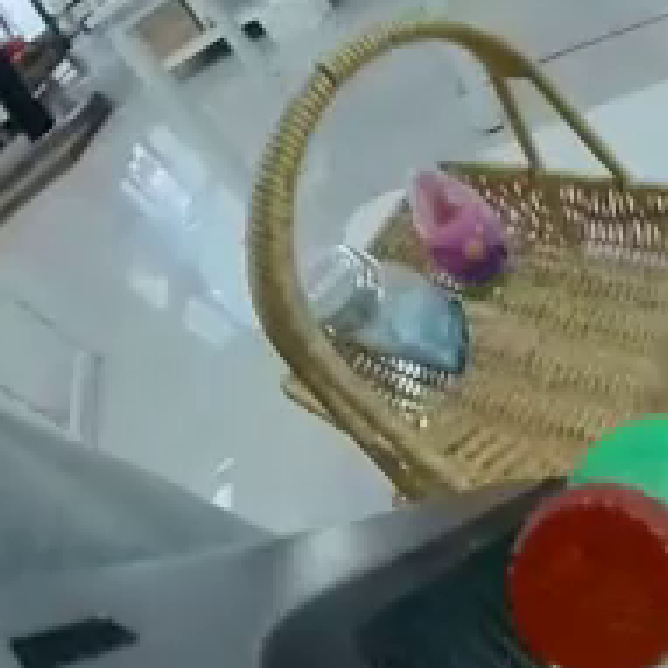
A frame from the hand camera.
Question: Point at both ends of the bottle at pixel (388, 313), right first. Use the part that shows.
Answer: (470, 348) and (304, 274)

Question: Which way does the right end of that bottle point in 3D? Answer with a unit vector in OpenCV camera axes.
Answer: [0.84, 0.35, 0.41]

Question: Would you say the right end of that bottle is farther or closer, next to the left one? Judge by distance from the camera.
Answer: Farther

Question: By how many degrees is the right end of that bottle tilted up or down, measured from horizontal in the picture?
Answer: 24° down

